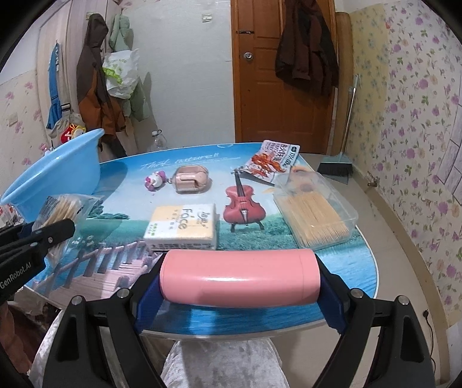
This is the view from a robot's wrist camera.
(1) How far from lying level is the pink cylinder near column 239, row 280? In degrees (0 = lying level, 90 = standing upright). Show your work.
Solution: Ends: right column 319, row 275; left column 159, row 275
Axis, left to right (right, down, forward): x=1.00, y=-0.02, z=-0.09
Up: x=-0.06, y=-0.82, z=-0.57
Result: 1 degree.
